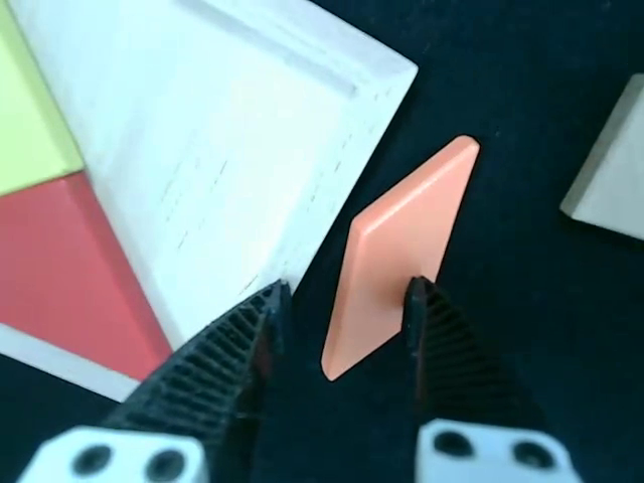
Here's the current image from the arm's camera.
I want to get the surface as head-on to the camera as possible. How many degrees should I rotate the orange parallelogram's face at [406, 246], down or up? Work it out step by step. Normal (right, down, forward): (0.25, 0.46, -0.85)
Result: turn it 31 degrees up
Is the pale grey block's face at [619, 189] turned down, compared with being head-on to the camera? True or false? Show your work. Normal (right, down, forward): (-0.06, 0.36, -0.93)
Result: true
